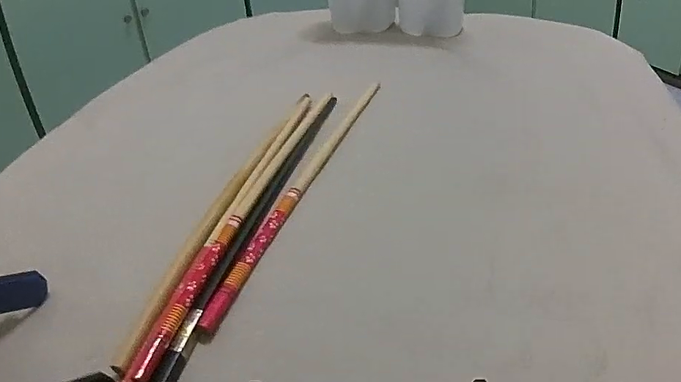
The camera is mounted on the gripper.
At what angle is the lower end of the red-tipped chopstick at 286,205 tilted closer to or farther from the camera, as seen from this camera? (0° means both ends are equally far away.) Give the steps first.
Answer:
Ends: lower 201,331; upper 379,84
Axis, upper to lower (right, down, forward): [-0.34, 0.55, -0.76]
Result: 51 degrees closer to the camera
